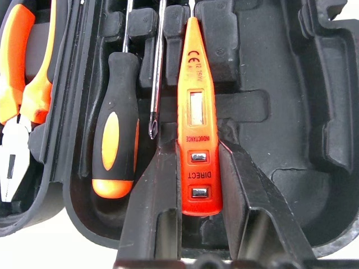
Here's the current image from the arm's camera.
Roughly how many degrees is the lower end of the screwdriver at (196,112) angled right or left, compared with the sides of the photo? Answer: 4° right
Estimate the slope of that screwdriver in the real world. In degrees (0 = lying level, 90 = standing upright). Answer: 12°
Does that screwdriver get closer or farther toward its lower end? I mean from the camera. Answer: closer
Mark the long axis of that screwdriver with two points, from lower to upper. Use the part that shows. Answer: (203,216) and (189,0)
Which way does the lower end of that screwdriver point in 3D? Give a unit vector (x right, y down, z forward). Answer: (0.03, 0.92, -0.39)
